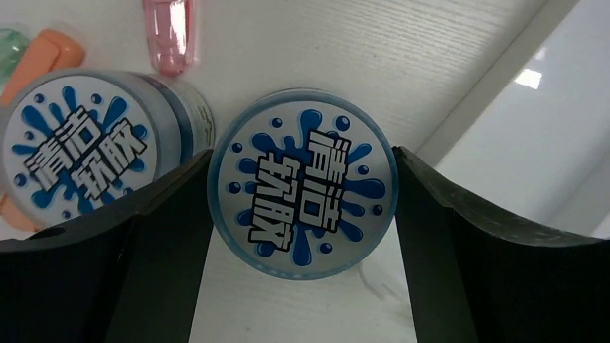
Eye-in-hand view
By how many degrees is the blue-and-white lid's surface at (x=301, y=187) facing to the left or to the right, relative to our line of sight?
0 degrees.
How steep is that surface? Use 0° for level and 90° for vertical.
2 degrees.
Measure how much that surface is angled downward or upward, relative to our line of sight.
15 degrees down.
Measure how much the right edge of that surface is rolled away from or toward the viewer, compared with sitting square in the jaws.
3 degrees away.
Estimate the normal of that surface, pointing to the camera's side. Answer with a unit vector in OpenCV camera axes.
[0.01, 0.22, -0.98]
